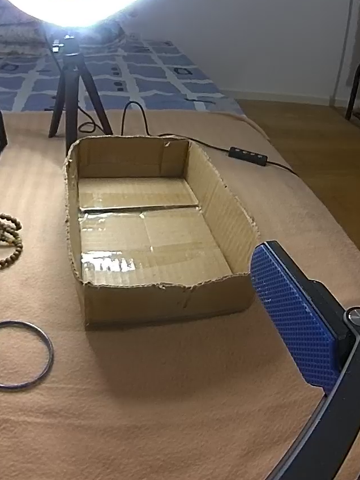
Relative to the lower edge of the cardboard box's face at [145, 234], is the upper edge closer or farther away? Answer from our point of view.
farther away
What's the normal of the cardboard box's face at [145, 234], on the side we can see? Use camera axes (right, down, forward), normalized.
(0.14, -0.74, -0.65)
